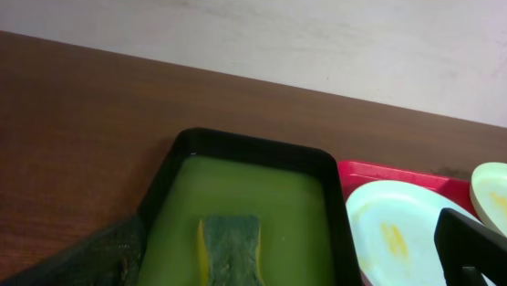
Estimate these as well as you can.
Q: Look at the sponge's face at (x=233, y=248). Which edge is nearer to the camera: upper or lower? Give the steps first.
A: Normal (right, down, forward): x=0.14, y=-0.81, z=-0.56
Result: The lower edge.
